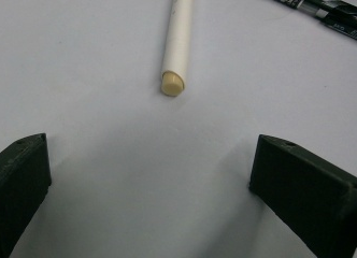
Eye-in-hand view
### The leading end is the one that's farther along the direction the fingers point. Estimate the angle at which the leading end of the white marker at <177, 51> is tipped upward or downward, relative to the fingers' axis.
45° upward

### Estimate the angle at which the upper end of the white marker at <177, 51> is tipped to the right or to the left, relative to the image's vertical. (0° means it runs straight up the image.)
6° to the right

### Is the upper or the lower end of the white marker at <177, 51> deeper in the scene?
the upper end

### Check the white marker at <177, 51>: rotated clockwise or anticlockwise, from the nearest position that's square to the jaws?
clockwise

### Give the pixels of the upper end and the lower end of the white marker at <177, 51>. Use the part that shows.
<182, 0> and <172, 96>

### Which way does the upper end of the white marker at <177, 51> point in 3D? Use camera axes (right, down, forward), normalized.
x=0.07, y=-0.87, z=0.48

